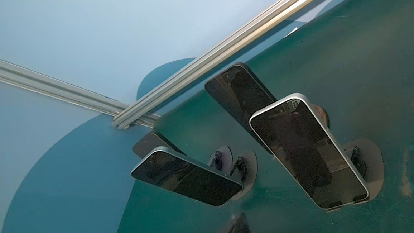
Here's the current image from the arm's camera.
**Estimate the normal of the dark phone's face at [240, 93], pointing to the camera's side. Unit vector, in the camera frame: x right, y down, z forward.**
[-0.43, 0.61, -0.66]

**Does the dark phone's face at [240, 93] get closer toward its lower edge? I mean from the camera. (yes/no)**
no

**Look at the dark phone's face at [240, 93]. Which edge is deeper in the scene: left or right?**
left

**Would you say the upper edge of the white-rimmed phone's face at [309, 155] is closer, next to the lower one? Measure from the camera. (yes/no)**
yes

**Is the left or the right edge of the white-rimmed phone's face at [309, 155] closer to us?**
right

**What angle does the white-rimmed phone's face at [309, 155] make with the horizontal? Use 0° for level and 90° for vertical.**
62 degrees

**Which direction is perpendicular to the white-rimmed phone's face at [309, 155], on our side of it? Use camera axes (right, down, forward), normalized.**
[-0.51, 0.58, -0.64]

